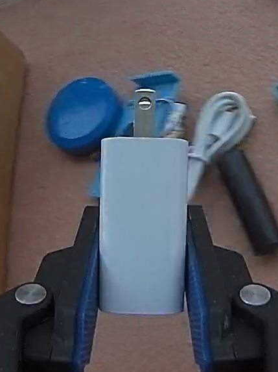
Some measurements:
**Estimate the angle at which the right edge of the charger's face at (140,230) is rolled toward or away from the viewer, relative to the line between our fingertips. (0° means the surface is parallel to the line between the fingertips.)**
0°

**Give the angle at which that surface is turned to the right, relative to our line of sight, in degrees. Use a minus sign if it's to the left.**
0

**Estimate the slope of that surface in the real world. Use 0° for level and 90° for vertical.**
25°

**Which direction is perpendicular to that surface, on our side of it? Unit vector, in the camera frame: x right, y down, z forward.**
[0.00, -0.10, -1.00]

